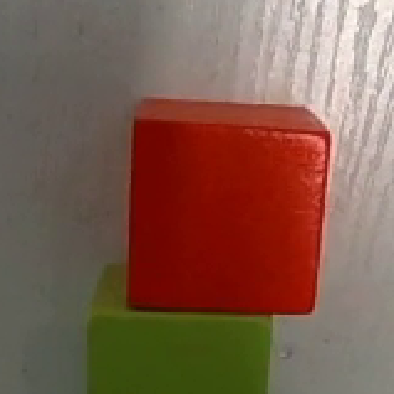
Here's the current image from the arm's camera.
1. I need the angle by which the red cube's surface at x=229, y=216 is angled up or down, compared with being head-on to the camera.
down by 12°
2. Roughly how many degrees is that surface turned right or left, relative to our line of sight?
right by 2°
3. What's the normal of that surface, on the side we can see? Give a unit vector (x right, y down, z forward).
(0.00, 0.19, -0.98)
